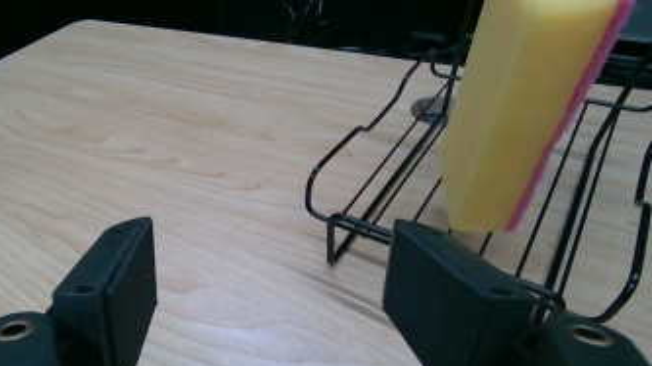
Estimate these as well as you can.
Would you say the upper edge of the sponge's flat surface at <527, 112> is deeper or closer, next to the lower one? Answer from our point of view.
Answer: Closer.
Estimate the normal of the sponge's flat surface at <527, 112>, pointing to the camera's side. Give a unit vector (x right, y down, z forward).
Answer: (-0.12, 0.61, -0.79)
